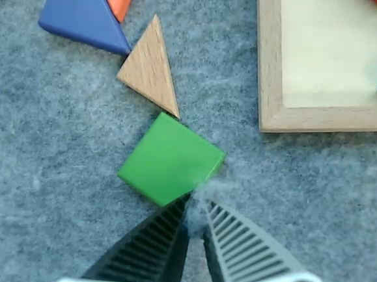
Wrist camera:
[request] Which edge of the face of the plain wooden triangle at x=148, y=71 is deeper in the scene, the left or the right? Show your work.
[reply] Normal (right, down, forward): (-0.12, -0.11, -0.99)
Result: Left.
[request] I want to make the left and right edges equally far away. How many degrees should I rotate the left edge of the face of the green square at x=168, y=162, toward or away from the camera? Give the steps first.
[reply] Normal (right, down, forward): (-0.13, -0.15, -0.98)
Result: Turn it toward the camera by 11 deg.
